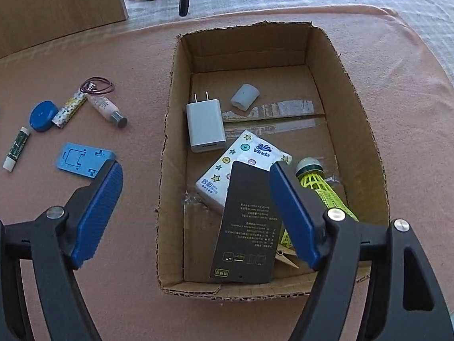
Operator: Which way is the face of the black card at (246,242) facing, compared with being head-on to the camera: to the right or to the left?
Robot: To the right
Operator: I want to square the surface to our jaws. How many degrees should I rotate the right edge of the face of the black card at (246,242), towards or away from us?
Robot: Turn it 2° towards us
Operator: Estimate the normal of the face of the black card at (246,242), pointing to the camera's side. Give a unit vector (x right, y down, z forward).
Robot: (0.16, -0.16, -0.97)
